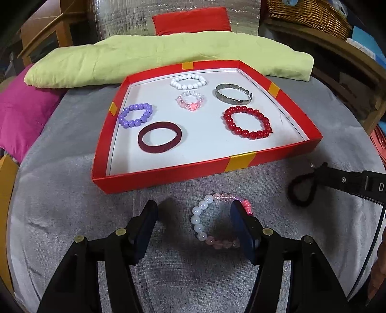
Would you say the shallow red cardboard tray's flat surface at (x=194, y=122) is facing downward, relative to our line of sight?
No
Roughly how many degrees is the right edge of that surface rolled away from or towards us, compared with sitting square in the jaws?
Towards us by 4°
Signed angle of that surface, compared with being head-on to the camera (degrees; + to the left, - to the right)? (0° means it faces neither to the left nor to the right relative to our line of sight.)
4
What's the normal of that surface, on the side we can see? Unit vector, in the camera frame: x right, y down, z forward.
(-0.05, -0.61, -0.79)
